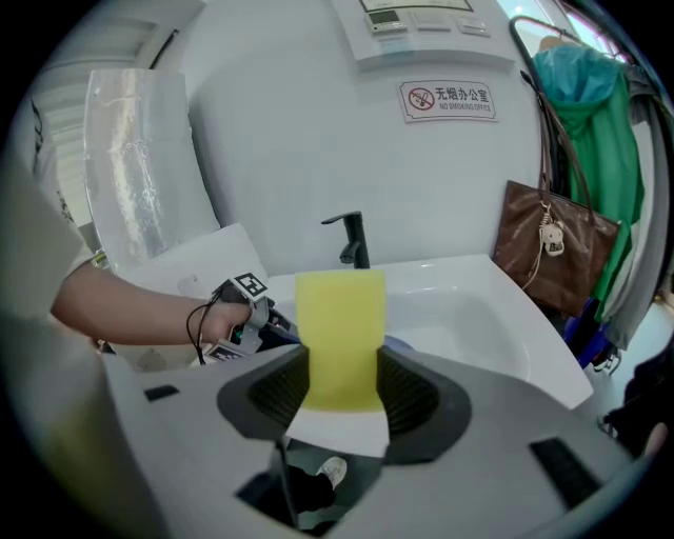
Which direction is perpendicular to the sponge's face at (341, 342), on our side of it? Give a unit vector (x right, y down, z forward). x=-0.09, y=-0.08, z=-0.99
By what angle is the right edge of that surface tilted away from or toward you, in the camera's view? toward me by 4°
